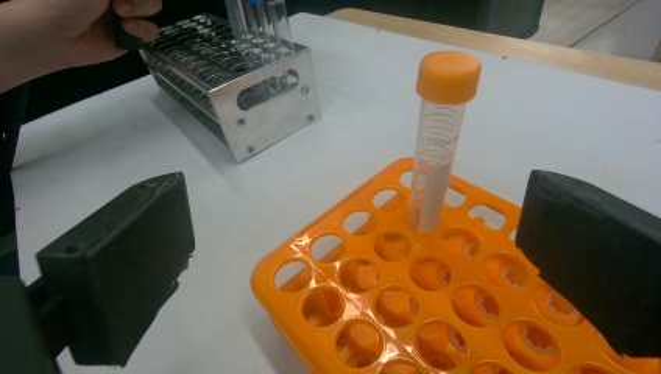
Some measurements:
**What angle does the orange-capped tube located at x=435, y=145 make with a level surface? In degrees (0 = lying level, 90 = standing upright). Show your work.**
Ends: lower x=420, y=231; upper x=451, y=52
Axis, upper to lower (right, down, forward): x=0.08, y=0.71, z=0.70
Up: x=-0.15, y=-0.72, z=-0.68
Result: 86°

